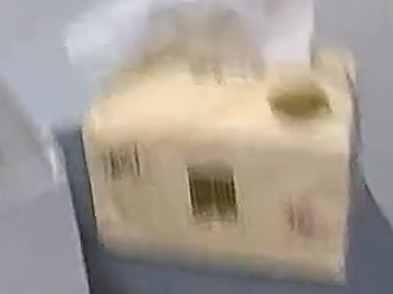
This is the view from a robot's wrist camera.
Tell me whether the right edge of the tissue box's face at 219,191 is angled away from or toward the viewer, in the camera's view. Toward.
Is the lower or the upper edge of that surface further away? Lower.
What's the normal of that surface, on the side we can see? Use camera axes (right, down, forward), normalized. (-0.24, 0.49, -0.84)
